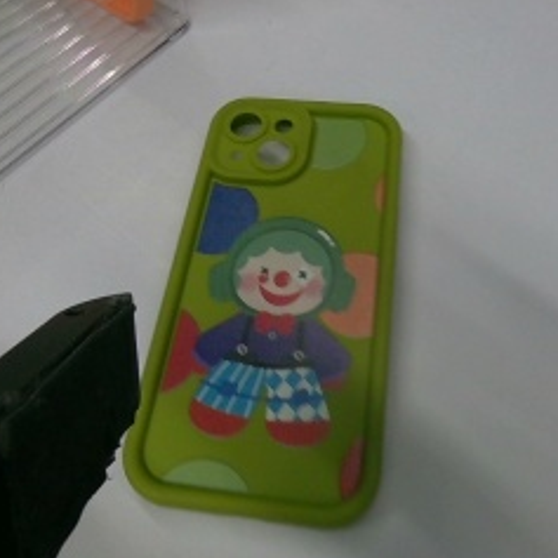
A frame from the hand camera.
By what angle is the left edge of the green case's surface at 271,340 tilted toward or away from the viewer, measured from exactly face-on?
8° away from the viewer
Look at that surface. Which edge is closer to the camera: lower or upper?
the lower edge
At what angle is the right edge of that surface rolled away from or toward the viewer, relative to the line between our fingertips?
4° toward the viewer
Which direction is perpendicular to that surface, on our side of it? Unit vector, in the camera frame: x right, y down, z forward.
x=-0.12, y=-0.43, z=-0.90
